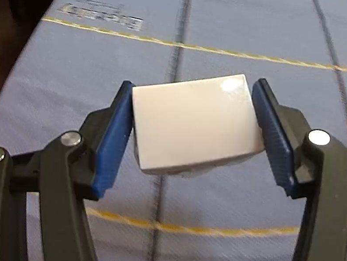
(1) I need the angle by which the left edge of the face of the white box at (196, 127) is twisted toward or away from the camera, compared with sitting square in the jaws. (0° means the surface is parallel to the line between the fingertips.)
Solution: Toward by 2 degrees.
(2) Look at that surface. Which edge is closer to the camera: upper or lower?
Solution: Lower.
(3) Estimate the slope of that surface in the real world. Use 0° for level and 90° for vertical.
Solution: 11 degrees.
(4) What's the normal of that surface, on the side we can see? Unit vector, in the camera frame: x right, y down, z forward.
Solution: x=-0.02, y=-0.20, z=-0.98
